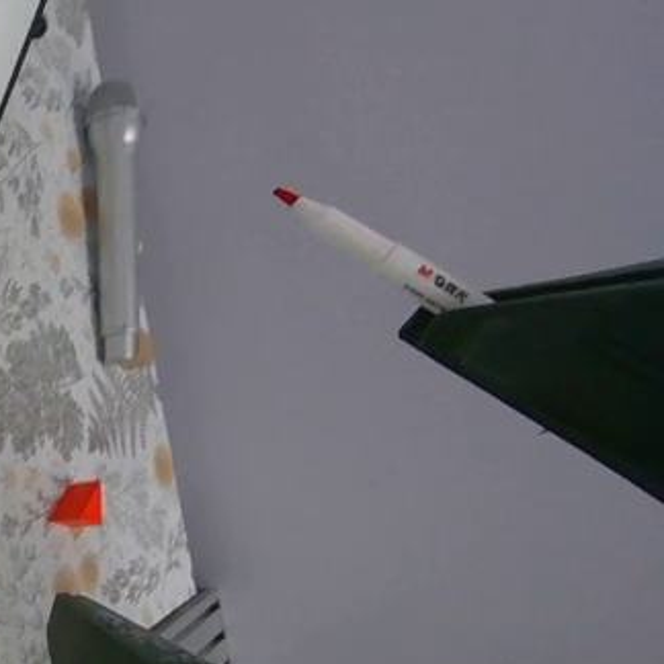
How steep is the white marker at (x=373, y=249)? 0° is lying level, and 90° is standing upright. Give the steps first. Ends: left (x=275, y=189); right (x=479, y=313)
Axis, right to left (right, down, forward): (-0.78, -0.58, -0.23)
Up: (0.96, -0.18, -0.22)
Result: 37°.
